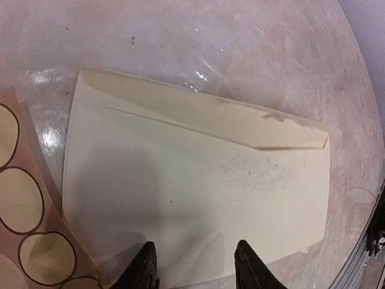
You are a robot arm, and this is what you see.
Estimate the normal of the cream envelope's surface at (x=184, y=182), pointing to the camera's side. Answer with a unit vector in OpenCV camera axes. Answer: x=0.48, y=-0.10, z=-0.87
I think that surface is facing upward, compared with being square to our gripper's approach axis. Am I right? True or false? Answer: True.
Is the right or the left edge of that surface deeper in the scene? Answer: Right.
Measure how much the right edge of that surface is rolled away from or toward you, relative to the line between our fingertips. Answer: 29 degrees away.
